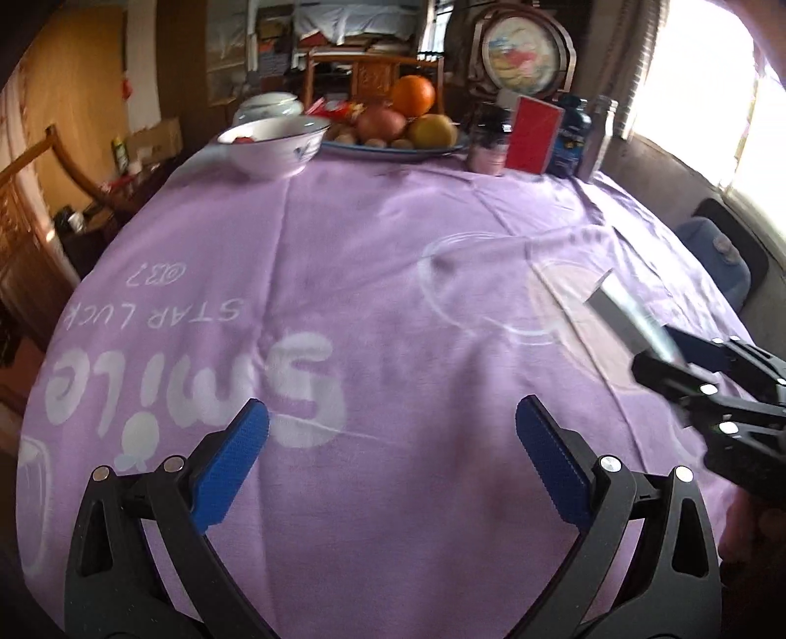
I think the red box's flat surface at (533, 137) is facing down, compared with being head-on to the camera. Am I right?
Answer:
yes
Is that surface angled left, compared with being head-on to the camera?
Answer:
no
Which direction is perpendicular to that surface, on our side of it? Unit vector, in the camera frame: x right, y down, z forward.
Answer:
x=0.07, y=0.73, z=-0.68
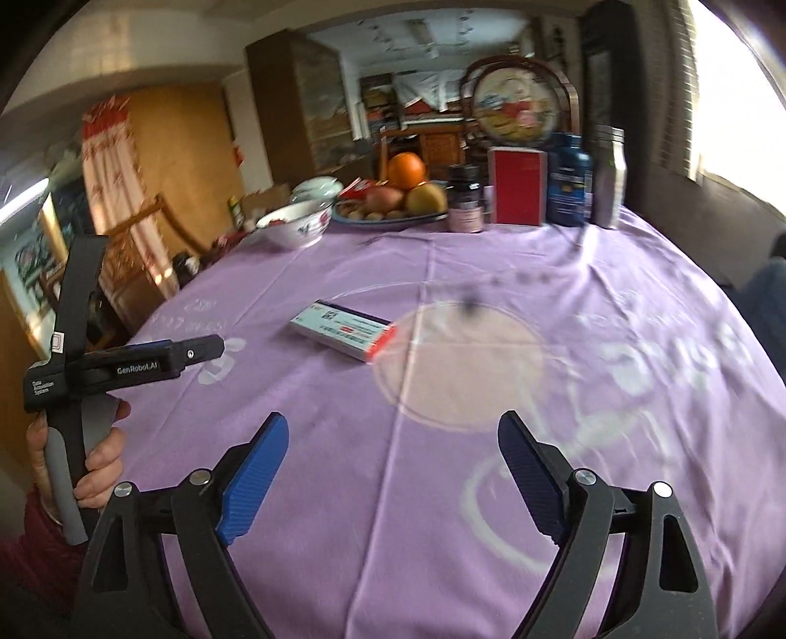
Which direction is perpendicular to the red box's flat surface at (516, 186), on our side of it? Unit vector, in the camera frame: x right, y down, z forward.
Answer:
x=-0.29, y=0.56, z=-0.77
